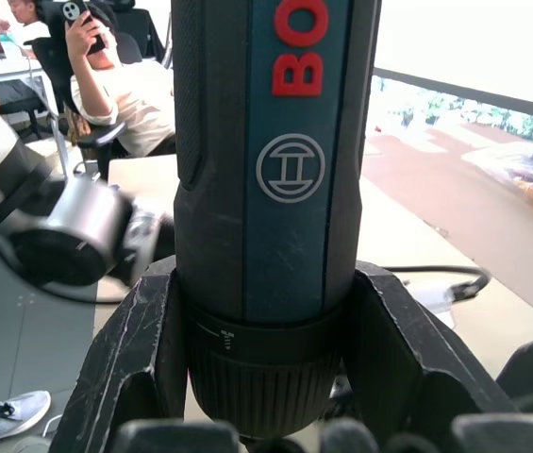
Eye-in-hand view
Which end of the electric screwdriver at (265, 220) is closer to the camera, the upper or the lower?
Upper.
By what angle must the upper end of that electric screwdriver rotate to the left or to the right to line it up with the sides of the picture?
Turn it 2 deg left.
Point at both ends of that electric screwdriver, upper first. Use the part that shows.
(274, 0) and (255, 438)
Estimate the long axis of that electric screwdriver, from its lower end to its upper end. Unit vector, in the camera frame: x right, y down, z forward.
x=0.04, y=-0.94, z=-0.33
